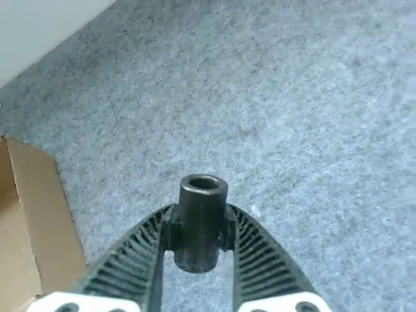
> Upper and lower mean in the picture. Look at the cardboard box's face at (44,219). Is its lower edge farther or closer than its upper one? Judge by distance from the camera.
closer
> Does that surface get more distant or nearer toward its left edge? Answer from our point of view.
nearer
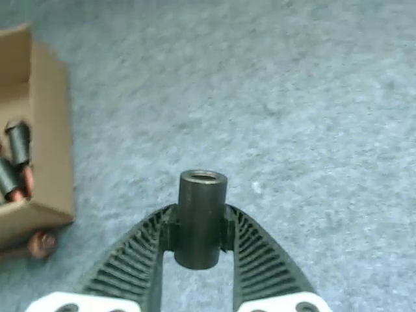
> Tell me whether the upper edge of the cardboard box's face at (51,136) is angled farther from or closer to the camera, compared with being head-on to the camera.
farther from the camera
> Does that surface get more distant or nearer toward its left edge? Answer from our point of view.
nearer
